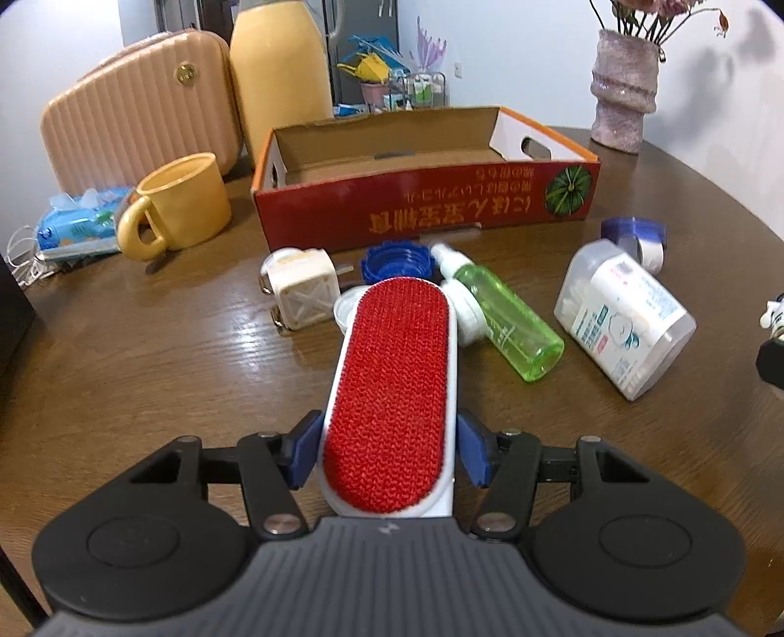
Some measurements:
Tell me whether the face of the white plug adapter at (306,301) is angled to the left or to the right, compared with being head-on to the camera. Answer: to the right
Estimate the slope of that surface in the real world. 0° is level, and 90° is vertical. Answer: 86°
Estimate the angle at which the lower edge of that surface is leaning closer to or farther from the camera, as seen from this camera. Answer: 35° farther from the camera
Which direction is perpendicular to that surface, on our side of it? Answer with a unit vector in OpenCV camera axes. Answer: (0.39, 0.59, -0.70)
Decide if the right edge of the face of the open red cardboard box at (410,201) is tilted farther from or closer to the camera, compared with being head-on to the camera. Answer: farther from the camera
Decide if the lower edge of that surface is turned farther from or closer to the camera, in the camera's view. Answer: farther from the camera
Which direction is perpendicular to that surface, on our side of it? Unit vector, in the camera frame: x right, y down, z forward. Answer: (0.23, 0.72, -0.66)
